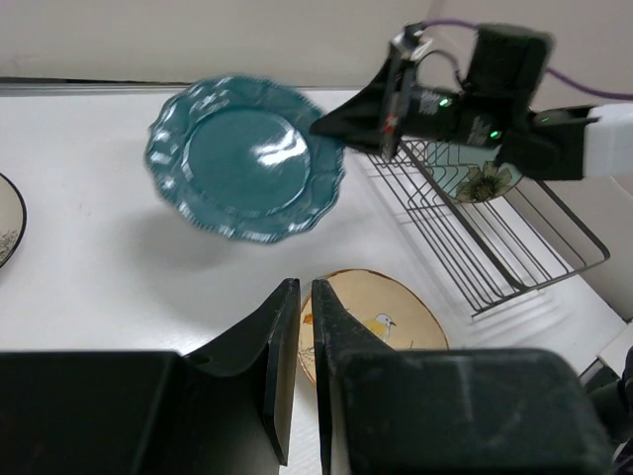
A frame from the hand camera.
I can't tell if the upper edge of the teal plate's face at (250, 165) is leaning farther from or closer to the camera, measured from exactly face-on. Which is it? Farther
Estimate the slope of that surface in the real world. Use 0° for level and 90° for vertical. 18°
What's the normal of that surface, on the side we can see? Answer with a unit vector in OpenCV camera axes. [0.26, -0.37, -0.89]
